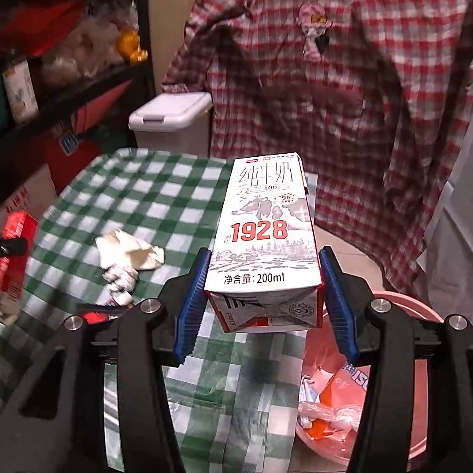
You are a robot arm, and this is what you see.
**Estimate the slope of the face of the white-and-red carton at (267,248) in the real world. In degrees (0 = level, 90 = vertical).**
9°

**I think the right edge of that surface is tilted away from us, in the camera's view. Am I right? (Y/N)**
N

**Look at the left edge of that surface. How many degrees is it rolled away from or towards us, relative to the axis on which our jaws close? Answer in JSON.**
{"direction": "away", "degrees": 8}

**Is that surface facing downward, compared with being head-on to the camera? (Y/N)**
N

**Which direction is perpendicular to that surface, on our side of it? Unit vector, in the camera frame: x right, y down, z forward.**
(-0.21, -0.65, -0.73)

